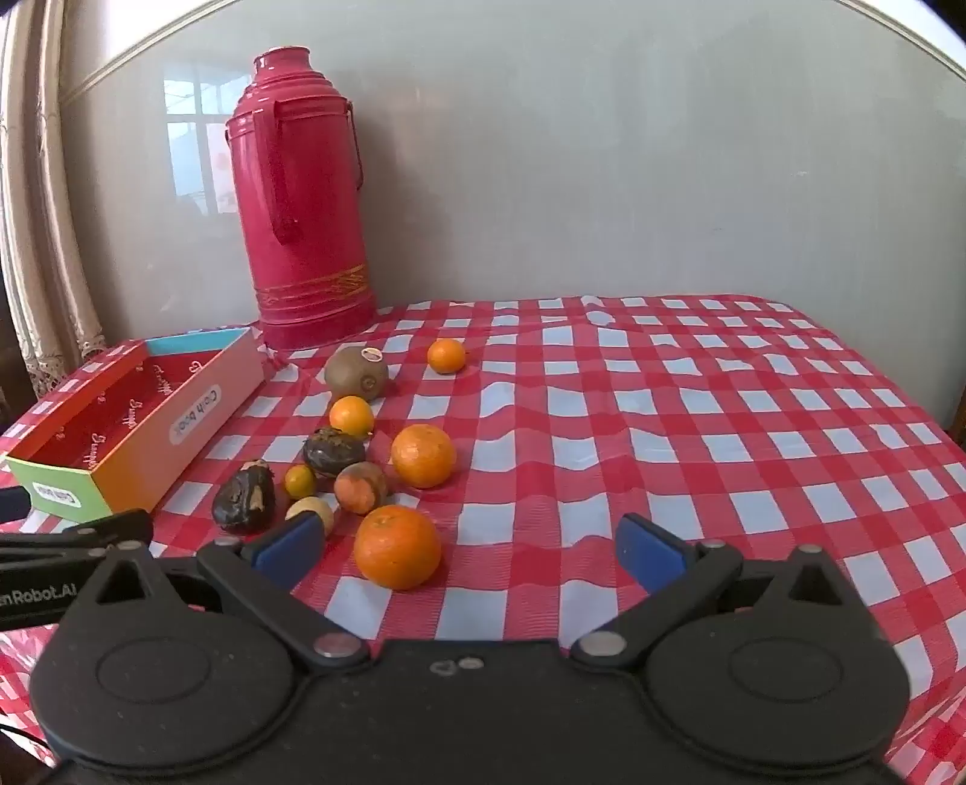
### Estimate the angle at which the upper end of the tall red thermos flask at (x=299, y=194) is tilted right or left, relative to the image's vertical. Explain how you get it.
Ends: upper (x=288, y=46); lower (x=323, y=344)
Result: left by 7°

